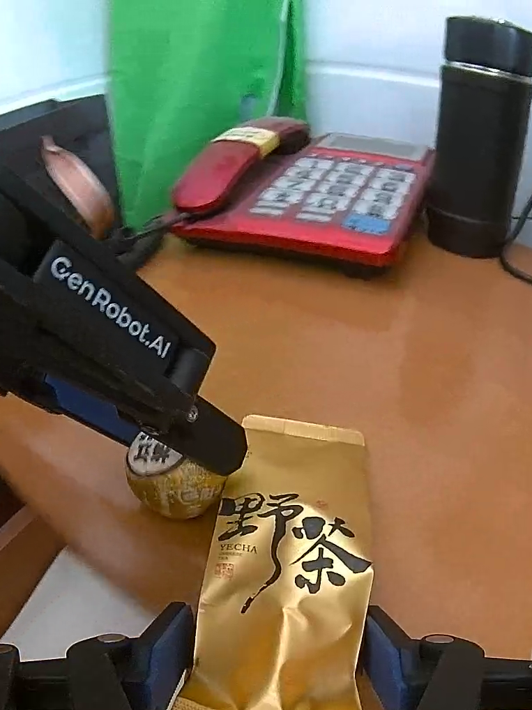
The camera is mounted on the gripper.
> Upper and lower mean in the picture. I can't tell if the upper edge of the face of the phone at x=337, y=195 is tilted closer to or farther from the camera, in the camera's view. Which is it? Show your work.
Normal (right, down, forward): x=-0.08, y=-0.72, z=-0.69
Result: Farther
